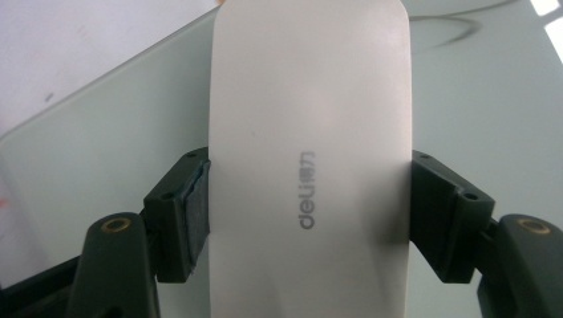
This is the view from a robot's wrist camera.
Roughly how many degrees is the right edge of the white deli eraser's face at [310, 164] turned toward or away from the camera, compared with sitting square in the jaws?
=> 2° toward the camera
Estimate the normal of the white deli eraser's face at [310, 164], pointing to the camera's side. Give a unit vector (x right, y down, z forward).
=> [-0.03, -0.01, -1.00]
